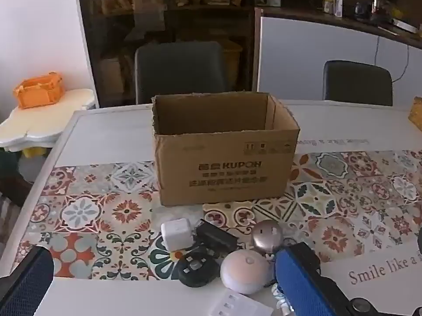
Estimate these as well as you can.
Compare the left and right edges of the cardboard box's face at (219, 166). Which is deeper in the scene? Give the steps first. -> Normal (right, down, forward): (0.14, 0.62, -0.77)
Result: The right edge.
